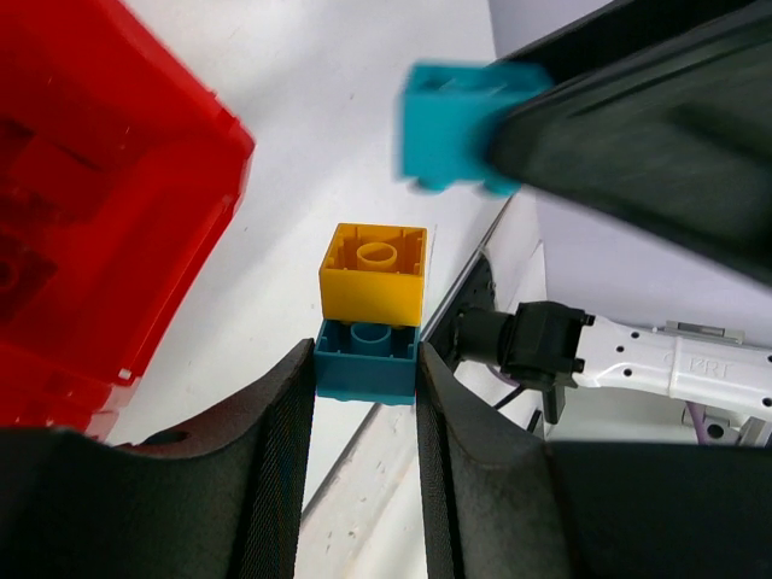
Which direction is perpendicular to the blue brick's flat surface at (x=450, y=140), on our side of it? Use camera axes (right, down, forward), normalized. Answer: x=-0.12, y=0.52, z=-0.85
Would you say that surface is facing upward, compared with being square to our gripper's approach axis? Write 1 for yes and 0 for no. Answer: 1
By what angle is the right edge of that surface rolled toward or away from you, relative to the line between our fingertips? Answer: 6 degrees toward me
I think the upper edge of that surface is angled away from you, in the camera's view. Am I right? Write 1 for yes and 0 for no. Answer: 0
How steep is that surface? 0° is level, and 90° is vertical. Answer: 64 degrees
